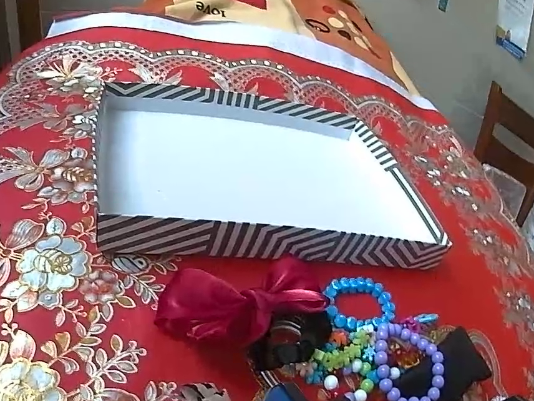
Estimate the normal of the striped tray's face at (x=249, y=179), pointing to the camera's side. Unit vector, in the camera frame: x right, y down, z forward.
(0.31, -0.75, -0.58)
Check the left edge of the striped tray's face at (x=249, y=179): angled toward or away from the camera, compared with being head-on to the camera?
Toward the camera
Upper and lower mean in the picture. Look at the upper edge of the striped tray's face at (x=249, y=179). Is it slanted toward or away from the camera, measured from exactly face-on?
Away from the camera
